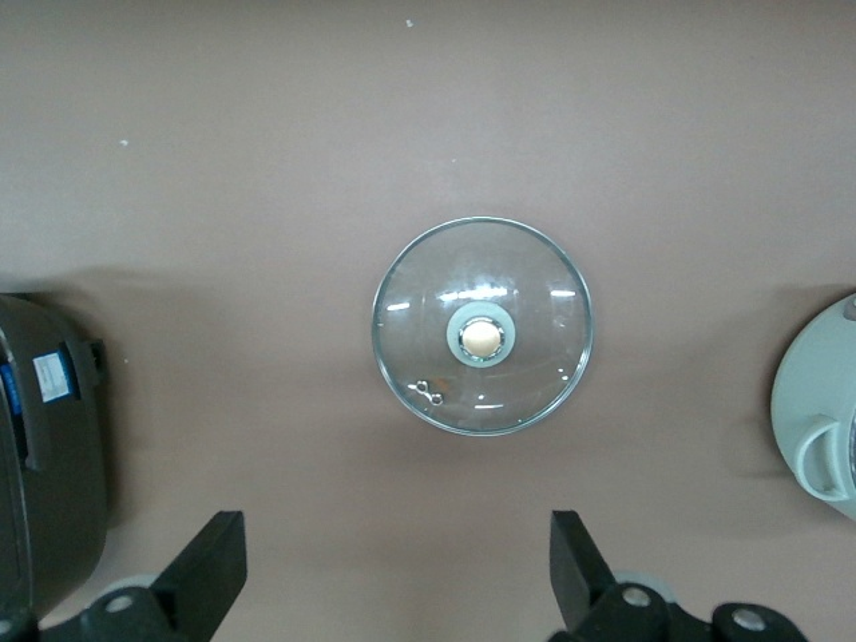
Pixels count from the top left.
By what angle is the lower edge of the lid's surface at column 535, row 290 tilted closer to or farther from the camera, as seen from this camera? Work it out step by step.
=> Normal (right, down, forward): (-0.07, 0.12, -0.99)
Result: Farther by 4°.
